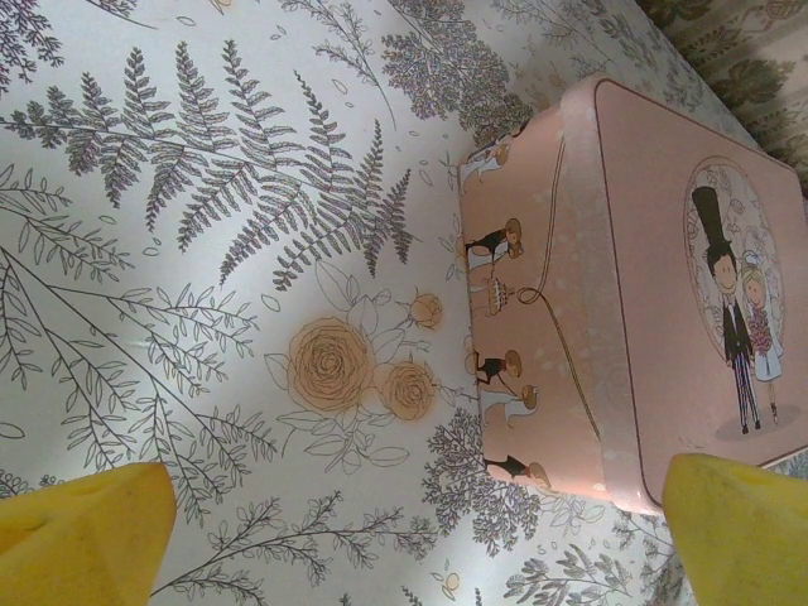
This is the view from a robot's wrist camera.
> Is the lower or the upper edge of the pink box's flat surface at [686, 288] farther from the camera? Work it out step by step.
Normal (right, down, forward): (0.56, -0.14, -0.82)
Result: The upper edge
